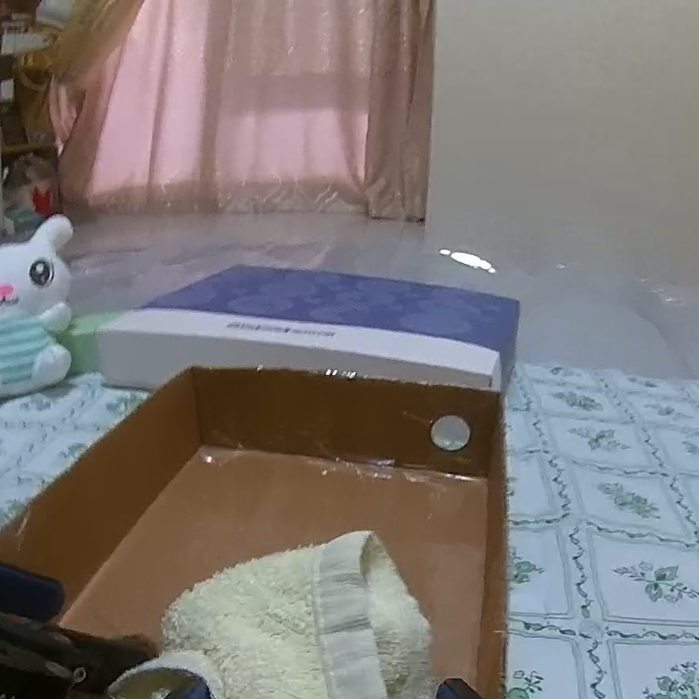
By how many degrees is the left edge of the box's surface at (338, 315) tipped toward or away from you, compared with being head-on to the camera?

3° toward

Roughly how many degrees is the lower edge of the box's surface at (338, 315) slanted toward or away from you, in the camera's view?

74° toward

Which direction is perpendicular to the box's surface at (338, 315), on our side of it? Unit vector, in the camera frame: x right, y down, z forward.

(0.02, -0.94, -0.34)

